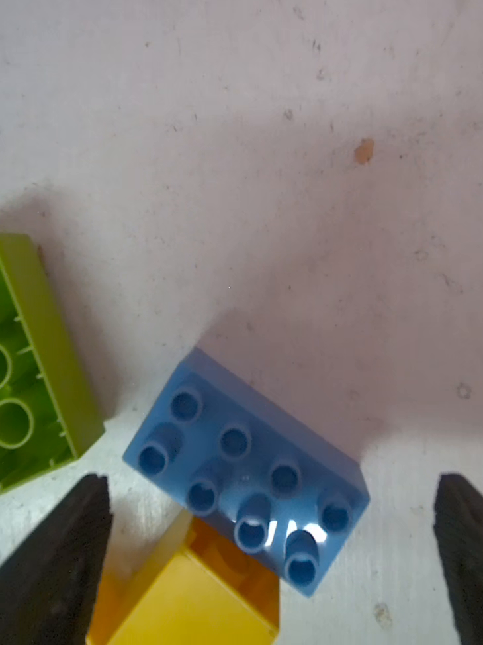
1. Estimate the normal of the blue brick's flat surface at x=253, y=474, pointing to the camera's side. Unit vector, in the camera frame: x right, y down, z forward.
x=-0.11, y=0.13, z=-0.99
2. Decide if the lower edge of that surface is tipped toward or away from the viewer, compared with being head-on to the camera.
Away.
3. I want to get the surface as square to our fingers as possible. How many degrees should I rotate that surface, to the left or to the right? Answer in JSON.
{"turn": "right", "degrees": 4}
